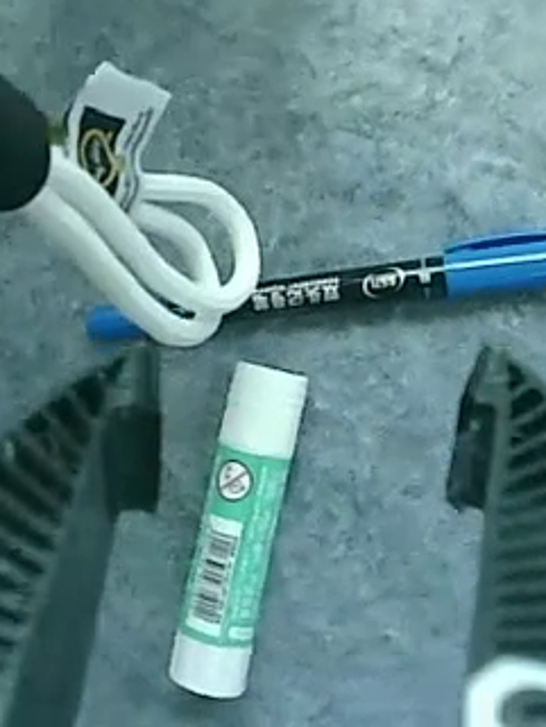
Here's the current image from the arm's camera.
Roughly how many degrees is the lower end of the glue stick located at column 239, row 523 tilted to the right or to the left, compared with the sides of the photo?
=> 12° left
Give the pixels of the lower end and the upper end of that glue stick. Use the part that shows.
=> column 202, row 696 and column 273, row 367
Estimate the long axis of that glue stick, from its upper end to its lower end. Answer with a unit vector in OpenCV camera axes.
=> x=-0.22, y=0.98, z=0.01
